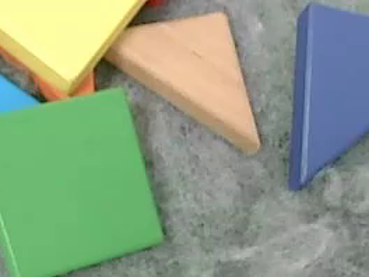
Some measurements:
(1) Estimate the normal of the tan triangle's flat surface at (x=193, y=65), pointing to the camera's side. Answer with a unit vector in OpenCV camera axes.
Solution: (0.20, -0.40, -0.89)
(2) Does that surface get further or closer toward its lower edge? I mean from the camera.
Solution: closer
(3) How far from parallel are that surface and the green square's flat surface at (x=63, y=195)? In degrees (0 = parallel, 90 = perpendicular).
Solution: 5 degrees
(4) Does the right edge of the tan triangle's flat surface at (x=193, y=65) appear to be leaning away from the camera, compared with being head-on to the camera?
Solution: yes
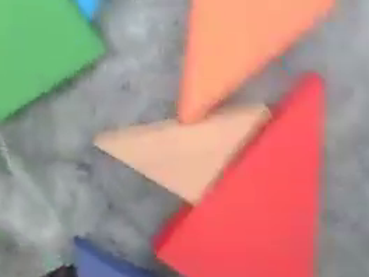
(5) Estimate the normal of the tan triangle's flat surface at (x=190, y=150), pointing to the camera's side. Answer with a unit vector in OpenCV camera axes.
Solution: (0.17, 0.35, -0.92)
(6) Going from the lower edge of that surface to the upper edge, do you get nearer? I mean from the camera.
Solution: yes
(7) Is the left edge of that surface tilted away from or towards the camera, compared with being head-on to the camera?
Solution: towards the camera
